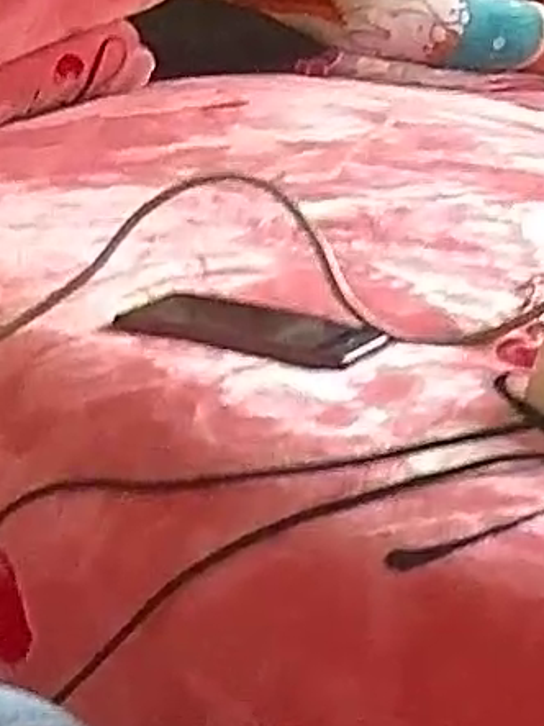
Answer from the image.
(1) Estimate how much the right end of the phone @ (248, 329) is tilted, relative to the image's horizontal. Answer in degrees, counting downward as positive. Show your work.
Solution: Ends: right (383, 358); left (113, 307)
Result: 11
